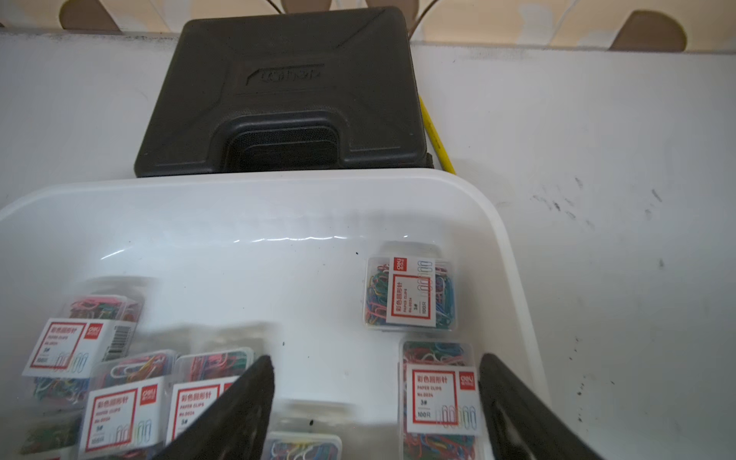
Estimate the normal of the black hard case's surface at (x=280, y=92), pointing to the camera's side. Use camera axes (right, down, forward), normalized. x=-0.06, y=-0.38, z=-0.92
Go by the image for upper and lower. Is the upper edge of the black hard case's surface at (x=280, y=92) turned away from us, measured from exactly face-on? Yes
